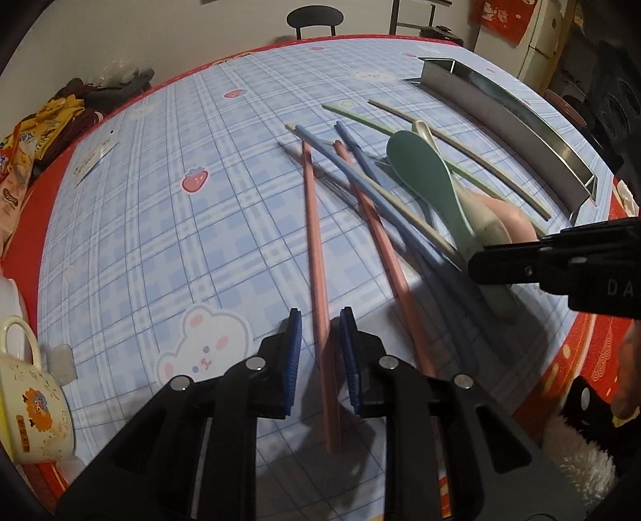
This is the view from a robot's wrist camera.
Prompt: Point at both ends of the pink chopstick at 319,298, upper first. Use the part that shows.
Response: 305,142 and 334,452

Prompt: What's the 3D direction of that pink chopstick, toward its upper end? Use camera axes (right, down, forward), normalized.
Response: x=-0.09, y=-0.90, z=0.43

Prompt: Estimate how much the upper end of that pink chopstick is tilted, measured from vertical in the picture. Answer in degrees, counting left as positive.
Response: 5

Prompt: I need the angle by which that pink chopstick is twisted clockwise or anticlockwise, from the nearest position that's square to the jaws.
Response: Anticlockwise by 7°.

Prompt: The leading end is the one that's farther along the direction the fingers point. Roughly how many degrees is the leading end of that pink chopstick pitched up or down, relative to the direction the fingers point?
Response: Up by 48°.

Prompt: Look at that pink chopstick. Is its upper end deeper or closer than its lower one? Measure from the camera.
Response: Deeper.

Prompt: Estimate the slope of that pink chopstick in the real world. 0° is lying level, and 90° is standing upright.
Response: 0°.

